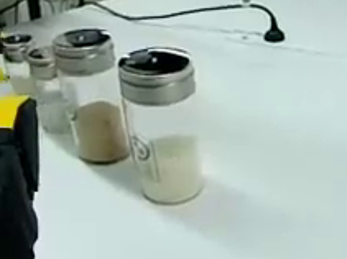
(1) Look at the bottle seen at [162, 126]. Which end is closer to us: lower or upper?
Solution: The upper end.
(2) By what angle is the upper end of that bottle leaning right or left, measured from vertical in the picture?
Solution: Left by 7 deg.
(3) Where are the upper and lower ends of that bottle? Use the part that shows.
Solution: [153, 48] and [173, 203]
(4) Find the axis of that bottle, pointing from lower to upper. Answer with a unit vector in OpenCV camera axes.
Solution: [-0.08, -0.83, -0.55]
